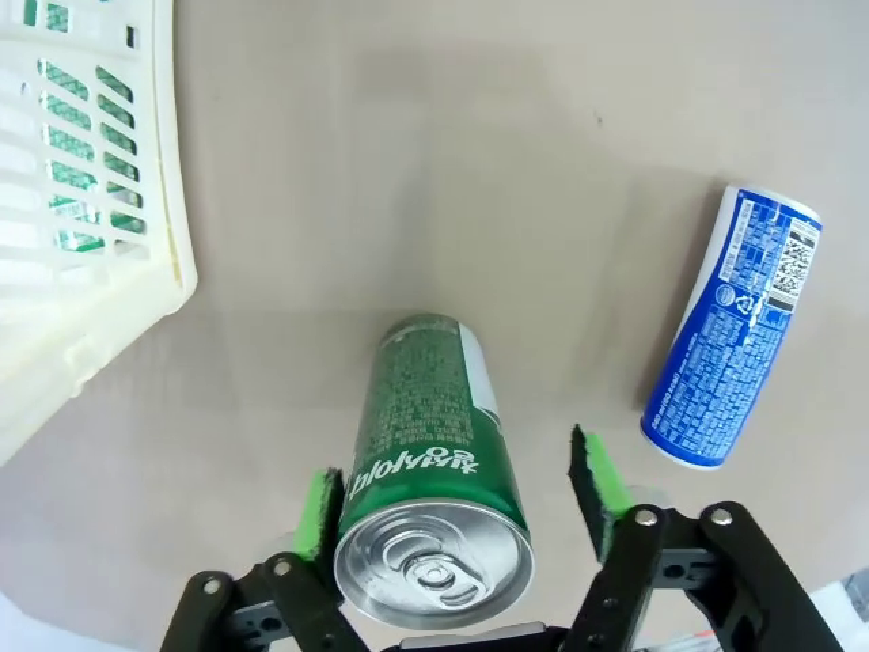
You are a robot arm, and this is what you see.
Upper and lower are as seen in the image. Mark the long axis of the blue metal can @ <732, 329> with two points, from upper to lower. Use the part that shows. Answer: <776, 192> and <673, 460>
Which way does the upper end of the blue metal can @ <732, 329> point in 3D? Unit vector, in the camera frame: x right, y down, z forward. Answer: x=0.22, y=-0.92, z=-0.33
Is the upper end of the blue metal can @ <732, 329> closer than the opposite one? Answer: Yes.
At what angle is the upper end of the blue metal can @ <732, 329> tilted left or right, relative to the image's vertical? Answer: 21 degrees right.
